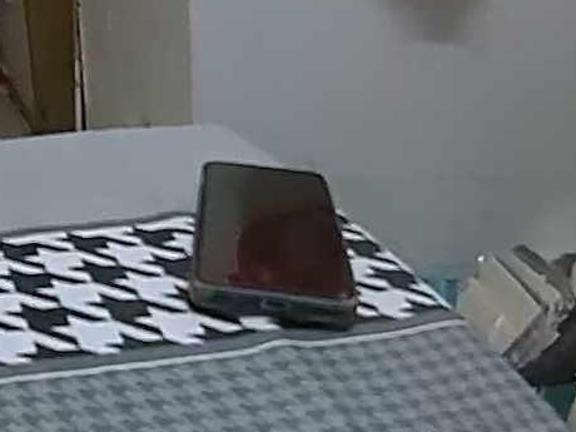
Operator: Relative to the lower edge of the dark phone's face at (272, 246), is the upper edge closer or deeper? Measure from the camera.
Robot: Deeper.
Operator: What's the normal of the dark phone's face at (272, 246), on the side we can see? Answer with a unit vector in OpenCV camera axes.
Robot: (0.10, -0.91, -0.39)
